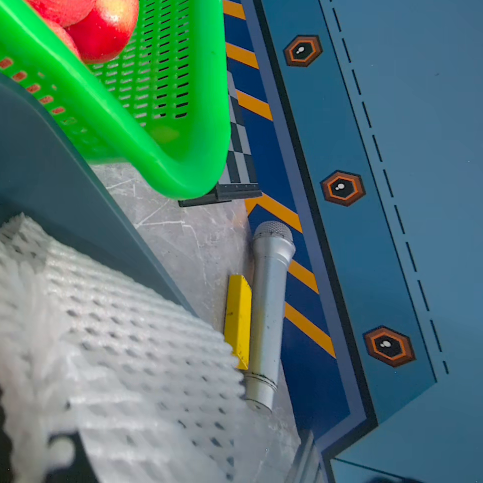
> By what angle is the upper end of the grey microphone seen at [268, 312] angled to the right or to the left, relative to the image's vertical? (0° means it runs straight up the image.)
To the right by 4 degrees
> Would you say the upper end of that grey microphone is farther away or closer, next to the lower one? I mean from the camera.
Farther away
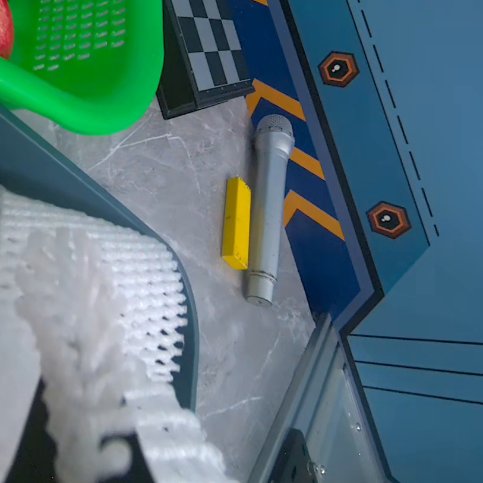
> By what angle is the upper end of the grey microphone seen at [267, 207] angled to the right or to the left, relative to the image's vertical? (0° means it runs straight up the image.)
To the right by 5 degrees
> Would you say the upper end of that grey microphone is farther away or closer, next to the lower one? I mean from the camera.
Farther away
